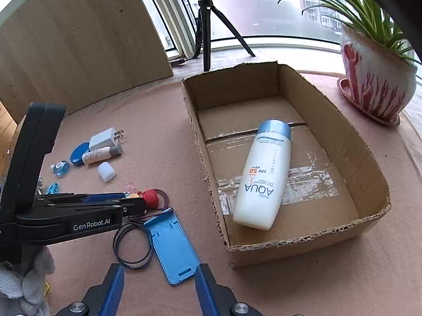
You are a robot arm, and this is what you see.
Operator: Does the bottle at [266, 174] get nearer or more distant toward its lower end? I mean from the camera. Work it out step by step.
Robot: Ends: lower [249, 228]; upper [278, 119]
Axis, upper to lower (right, down, forward): x=-0.35, y=0.73, z=-0.59
Result: Nearer
